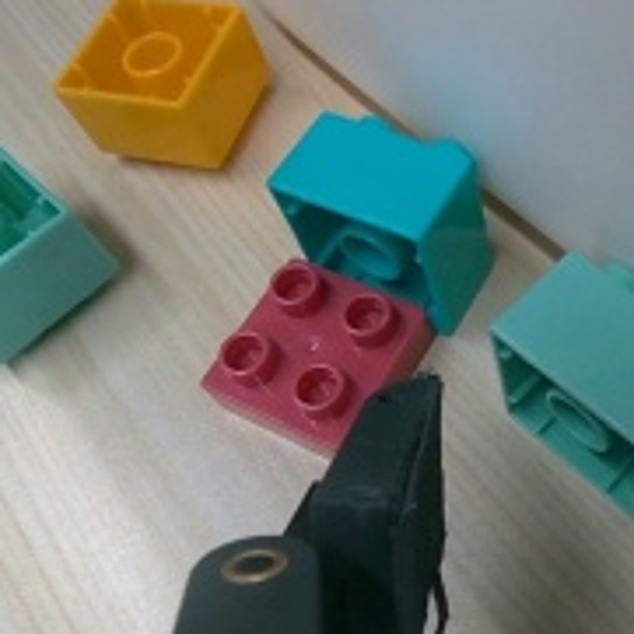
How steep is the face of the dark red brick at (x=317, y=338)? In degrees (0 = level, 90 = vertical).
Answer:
2°
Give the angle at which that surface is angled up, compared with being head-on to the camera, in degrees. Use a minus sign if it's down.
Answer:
30
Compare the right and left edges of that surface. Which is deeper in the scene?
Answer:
The left edge
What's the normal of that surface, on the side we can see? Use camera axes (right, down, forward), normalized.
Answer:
x=-0.32, y=-0.49, z=-0.81
